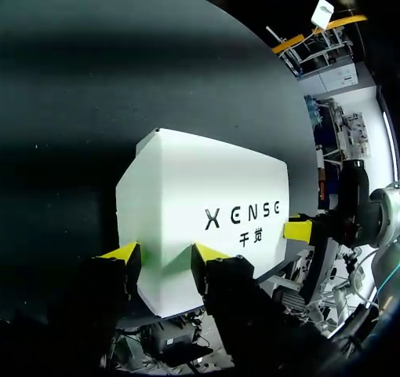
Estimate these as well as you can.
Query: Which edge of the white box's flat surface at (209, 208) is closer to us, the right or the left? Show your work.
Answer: Normal (right, down, forward): x=0.61, y=-0.04, z=-0.79
Result: The left edge
